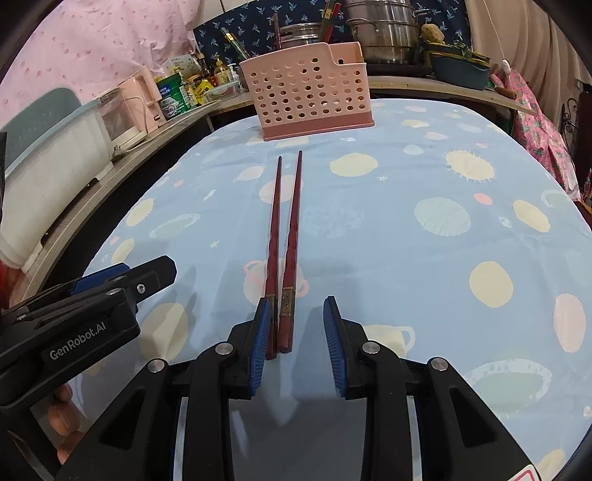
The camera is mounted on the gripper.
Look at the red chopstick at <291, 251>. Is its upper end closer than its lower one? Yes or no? no
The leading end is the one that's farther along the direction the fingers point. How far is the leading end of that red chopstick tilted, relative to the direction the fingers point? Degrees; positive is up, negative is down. 33
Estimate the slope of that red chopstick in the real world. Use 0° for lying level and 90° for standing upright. 0 degrees
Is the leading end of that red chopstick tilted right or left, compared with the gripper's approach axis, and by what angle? right by 3 degrees
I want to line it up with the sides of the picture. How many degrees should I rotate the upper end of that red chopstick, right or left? turn it left by 5 degrees
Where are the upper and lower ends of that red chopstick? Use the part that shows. <300, 150> and <284, 353>
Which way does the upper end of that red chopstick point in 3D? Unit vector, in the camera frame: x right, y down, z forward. x=0.05, y=-0.71, z=0.70
